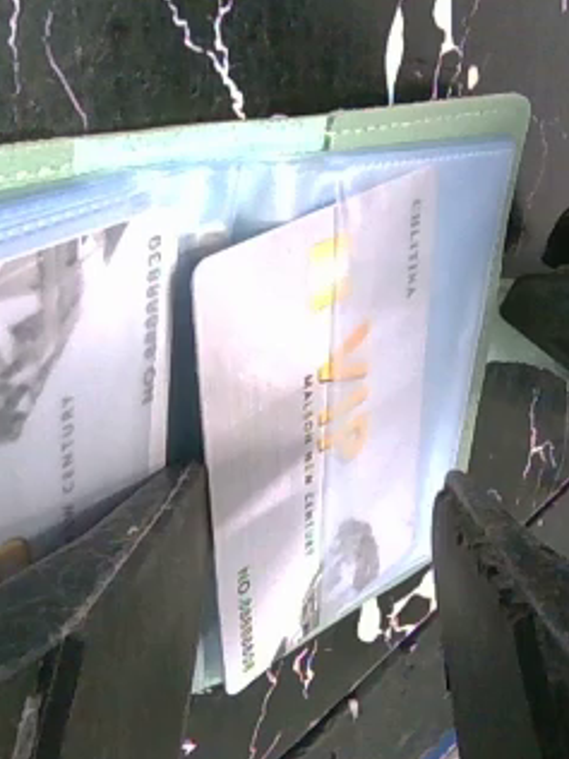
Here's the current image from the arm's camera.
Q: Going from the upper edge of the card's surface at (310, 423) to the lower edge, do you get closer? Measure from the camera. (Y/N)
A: N
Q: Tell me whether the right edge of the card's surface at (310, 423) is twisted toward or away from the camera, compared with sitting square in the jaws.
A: Away.
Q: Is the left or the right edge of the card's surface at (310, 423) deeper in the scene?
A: Right.
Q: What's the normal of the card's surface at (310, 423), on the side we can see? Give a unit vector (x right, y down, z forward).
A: (0.74, 0.33, -0.58)
